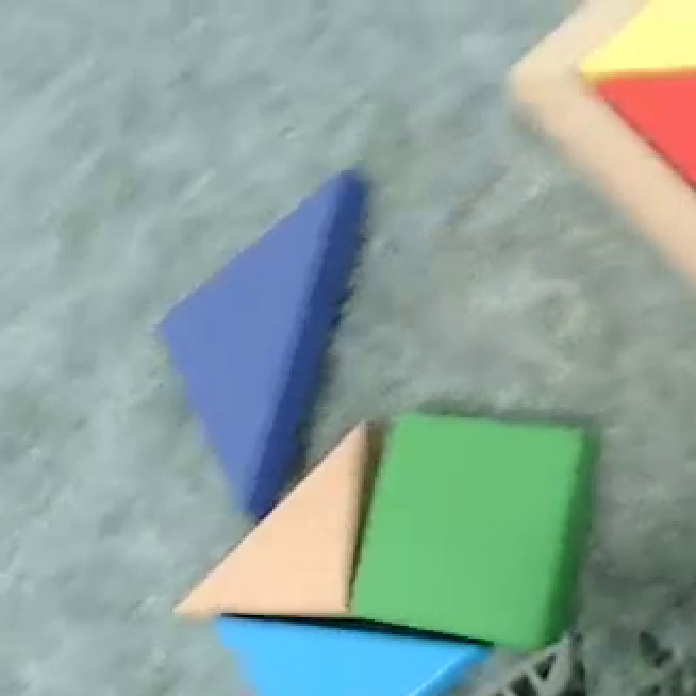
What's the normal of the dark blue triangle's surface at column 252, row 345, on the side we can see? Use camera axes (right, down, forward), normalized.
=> (-0.60, -0.25, -0.76)
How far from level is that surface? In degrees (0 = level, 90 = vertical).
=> 7°
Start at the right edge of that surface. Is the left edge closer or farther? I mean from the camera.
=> farther
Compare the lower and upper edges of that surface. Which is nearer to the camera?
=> lower
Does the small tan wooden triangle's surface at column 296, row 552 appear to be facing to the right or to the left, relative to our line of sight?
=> left
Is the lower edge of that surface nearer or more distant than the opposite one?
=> nearer
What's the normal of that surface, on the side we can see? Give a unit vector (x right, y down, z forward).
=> (-0.58, -0.41, -0.71)
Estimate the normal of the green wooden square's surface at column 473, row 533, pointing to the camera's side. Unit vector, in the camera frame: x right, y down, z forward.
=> (-0.52, -0.36, -0.77)
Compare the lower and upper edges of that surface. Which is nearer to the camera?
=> lower
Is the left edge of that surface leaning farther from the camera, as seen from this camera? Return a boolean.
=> true
